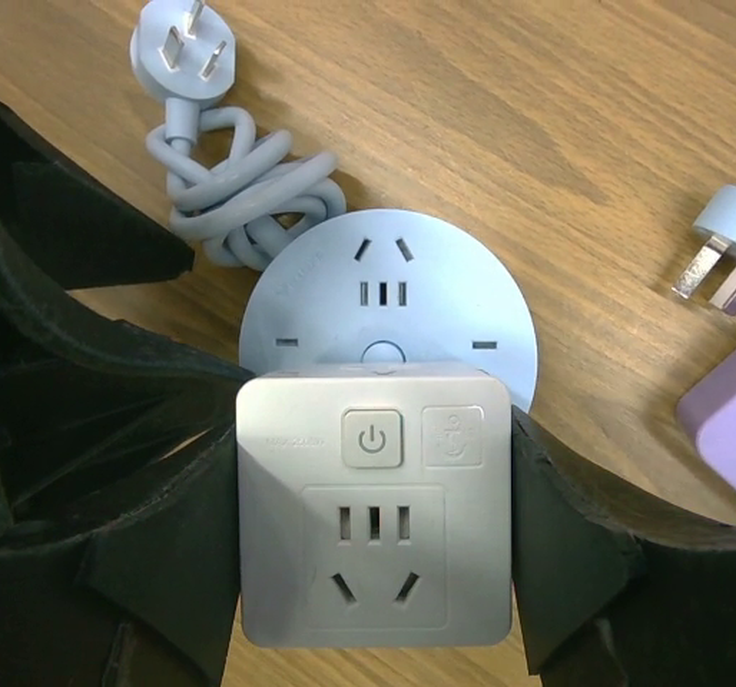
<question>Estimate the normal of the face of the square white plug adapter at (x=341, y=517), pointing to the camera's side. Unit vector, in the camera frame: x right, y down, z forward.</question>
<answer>[-0.07, -0.08, -0.99]</answer>
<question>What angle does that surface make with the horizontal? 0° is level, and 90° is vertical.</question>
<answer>11°.</answer>
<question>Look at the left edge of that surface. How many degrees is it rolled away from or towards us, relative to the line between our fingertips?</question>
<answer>1° away.</answer>
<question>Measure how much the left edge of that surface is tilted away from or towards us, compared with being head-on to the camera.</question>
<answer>7° away.</answer>
